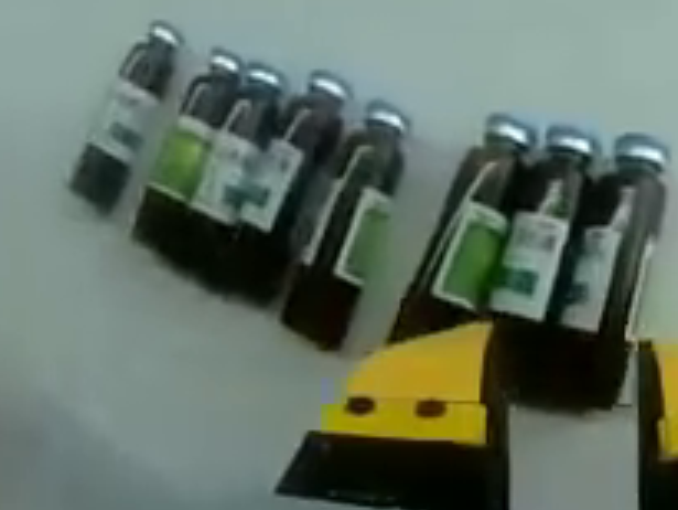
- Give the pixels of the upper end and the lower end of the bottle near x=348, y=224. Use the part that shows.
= x=392, y=106 and x=309, y=343
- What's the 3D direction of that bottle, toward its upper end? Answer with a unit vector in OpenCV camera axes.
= [0.34, -0.94, 0.05]
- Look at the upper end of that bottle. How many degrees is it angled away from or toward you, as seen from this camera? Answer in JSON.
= {"direction": "away", "degrees": 6}
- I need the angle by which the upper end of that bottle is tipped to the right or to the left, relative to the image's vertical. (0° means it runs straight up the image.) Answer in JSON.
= {"direction": "right", "degrees": 19}
